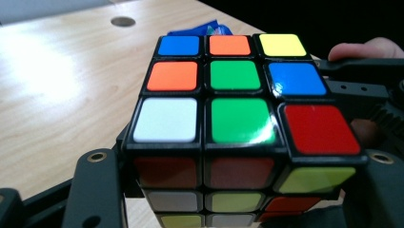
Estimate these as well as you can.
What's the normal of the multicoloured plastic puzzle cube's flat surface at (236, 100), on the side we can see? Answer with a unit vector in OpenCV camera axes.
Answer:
[-0.01, -0.65, -0.76]
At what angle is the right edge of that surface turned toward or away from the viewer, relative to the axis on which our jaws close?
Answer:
1 degree toward
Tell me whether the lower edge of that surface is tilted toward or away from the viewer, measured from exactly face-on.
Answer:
Toward
